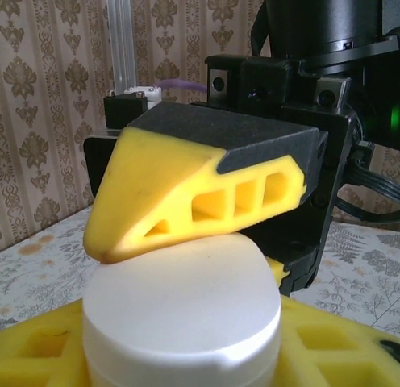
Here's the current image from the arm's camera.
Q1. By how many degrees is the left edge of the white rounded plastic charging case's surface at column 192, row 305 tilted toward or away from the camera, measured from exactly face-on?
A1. 0 degrees

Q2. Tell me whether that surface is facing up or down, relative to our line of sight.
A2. up

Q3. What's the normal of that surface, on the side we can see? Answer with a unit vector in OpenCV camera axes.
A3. x=0.00, y=-0.92, z=-0.39

